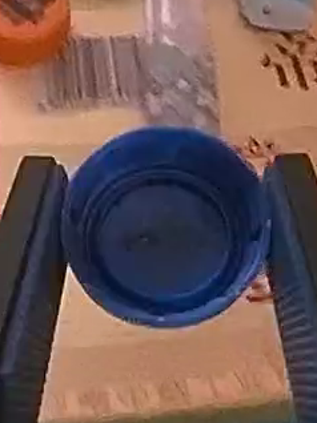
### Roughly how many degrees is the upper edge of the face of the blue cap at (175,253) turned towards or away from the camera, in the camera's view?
away by 1°

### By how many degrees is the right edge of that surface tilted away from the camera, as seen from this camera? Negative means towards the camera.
3

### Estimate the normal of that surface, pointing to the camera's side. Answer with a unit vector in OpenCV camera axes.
x=0.03, y=-0.07, z=-1.00

